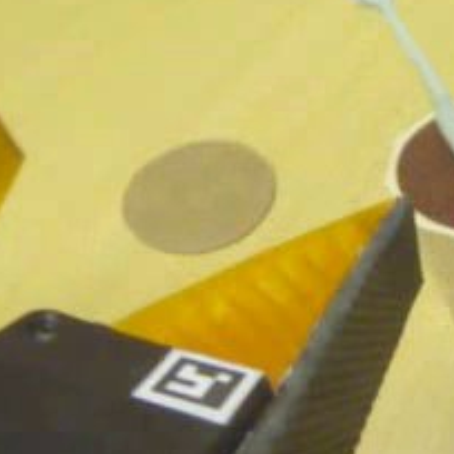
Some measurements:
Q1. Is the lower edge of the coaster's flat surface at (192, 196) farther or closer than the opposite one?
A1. closer

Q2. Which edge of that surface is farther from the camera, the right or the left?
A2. the left edge

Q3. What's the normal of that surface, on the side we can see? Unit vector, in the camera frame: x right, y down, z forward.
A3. x=-0.37, y=-0.58, z=-0.72

